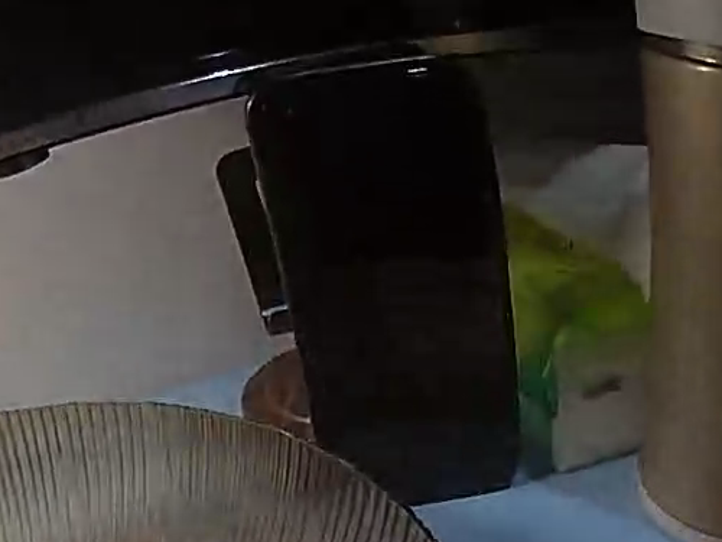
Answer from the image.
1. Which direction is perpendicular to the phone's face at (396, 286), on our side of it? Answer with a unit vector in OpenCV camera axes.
x=0.18, y=0.26, z=-0.95
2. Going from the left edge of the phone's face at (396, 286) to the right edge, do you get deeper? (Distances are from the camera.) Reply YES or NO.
YES
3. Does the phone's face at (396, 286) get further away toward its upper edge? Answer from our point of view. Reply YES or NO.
NO
